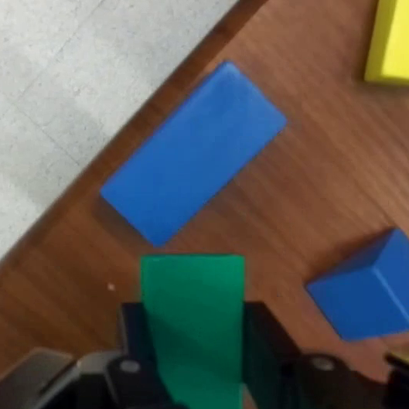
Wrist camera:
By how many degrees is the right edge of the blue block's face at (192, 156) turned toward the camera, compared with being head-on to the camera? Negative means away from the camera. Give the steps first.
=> Normal (right, down, forward): [0.09, 0.08, -0.99]
Result: -4
